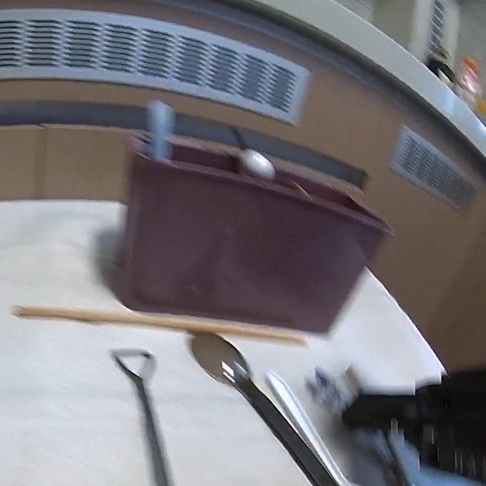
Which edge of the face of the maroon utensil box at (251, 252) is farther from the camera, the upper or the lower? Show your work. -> Normal (right, down, forward): (0.28, 0.49, -0.83)
Result: Lower
